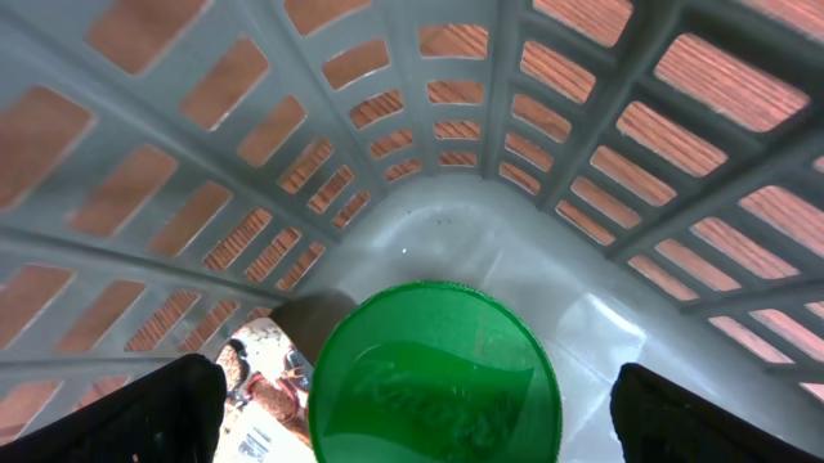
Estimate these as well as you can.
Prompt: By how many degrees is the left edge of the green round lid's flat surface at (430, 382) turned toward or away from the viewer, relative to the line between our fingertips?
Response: Away by 9 degrees

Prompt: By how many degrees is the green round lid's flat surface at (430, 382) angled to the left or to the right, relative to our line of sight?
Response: Left by 7 degrees

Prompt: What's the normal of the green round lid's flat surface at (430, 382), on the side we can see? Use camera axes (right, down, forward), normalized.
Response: x=-0.16, y=-0.17, z=-0.97

